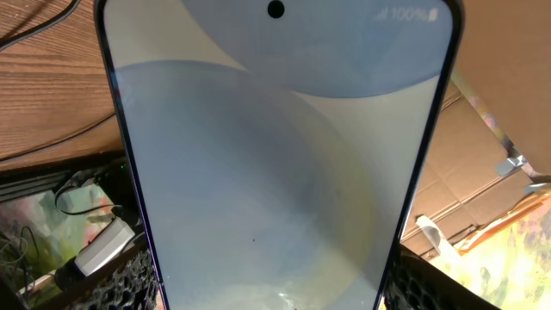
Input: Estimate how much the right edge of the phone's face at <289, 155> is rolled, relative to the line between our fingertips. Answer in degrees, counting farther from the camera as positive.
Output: -2
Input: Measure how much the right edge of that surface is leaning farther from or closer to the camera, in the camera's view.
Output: 0 degrees.
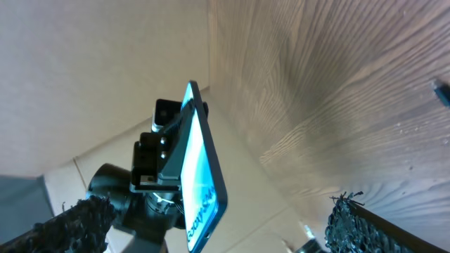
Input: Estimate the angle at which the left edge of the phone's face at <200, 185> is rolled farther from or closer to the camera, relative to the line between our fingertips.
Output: 66 degrees farther from the camera.
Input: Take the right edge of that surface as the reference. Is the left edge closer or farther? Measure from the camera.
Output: Farther.
